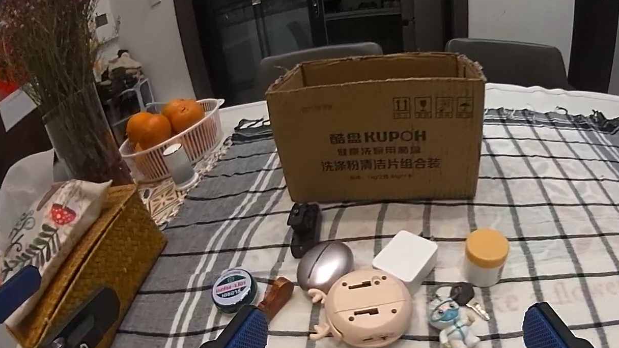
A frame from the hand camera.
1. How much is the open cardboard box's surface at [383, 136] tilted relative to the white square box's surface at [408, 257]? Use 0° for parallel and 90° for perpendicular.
90 deg
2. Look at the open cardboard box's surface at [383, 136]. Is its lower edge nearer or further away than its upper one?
Further away
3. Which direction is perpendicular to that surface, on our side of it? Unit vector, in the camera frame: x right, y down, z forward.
x=-0.24, y=0.55, z=-0.80
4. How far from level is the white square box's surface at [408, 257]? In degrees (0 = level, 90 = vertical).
0 deg
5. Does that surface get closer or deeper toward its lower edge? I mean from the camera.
Closer
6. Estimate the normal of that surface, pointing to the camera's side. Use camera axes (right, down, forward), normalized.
x=-0.22, y=-0.83, z=-0.50
